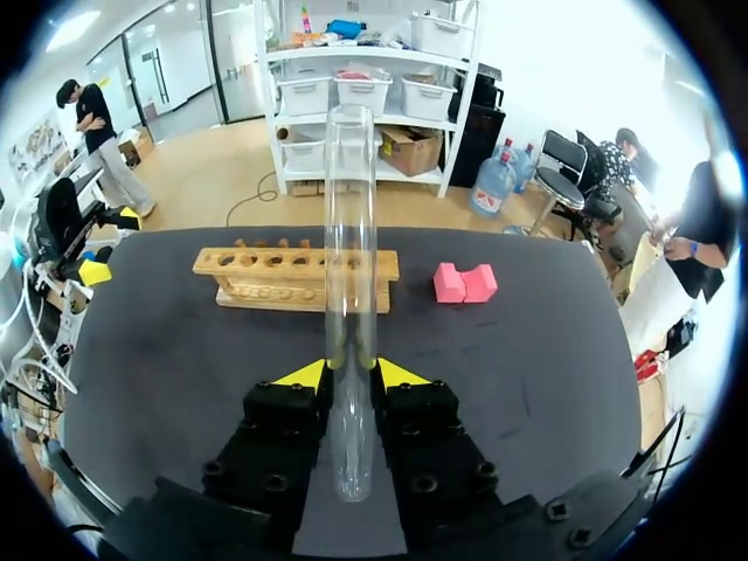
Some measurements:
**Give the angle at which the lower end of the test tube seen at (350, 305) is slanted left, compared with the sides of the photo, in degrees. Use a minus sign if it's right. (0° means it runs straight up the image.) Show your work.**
Ends: lower (355, 501); upper (350, 105)
Result: -1

